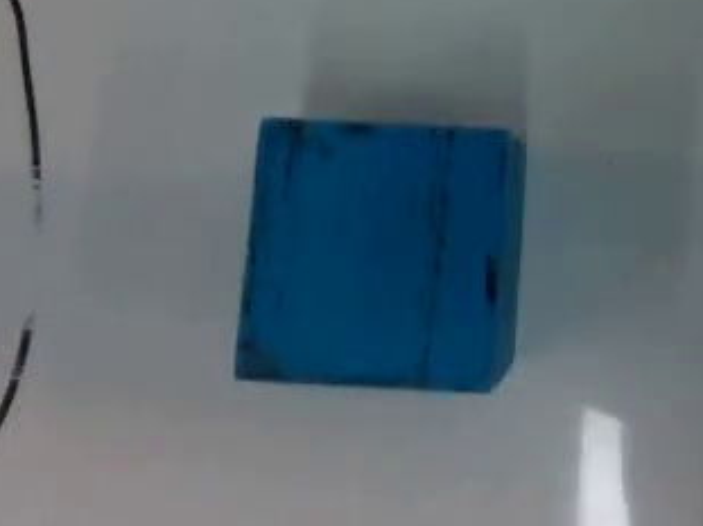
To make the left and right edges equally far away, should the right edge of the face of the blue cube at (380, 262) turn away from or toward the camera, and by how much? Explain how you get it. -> Normal (right, down, forward): [-0.19, 0.01, -0.98]
Result: turn it 10 degrees away from the camera
